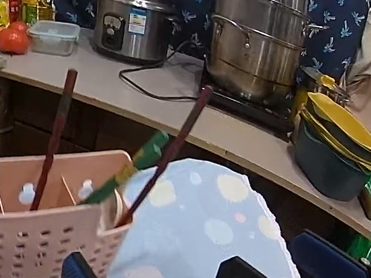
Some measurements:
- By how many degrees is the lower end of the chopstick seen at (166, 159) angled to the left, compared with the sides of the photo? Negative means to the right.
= 33
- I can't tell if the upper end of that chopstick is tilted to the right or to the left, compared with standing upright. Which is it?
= right
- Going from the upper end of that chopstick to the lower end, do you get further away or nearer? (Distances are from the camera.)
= further away
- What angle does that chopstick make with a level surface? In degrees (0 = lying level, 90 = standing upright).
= 64°
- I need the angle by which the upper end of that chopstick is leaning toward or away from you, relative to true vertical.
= away by 23°
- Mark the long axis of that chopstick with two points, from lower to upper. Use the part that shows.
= (117, 229) and (209, 86)
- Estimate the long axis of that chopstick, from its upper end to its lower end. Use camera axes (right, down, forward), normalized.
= x=-0.56, y=0.83, z=0.08
